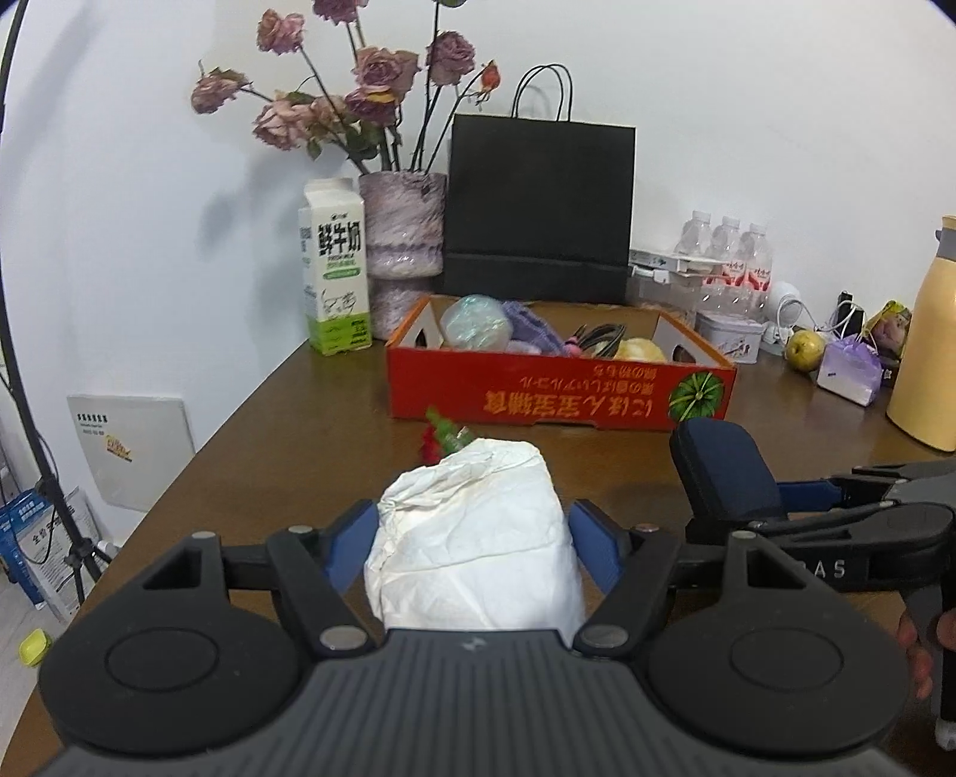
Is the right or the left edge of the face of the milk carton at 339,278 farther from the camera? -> The right edge
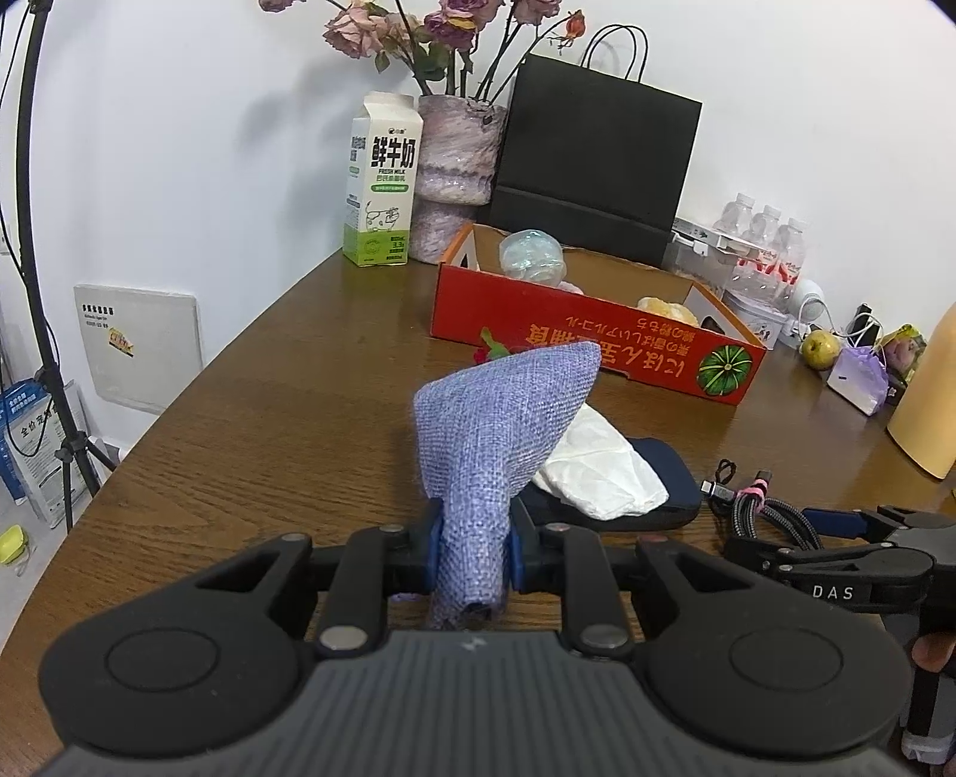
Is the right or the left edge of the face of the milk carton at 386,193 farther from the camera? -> The right edge
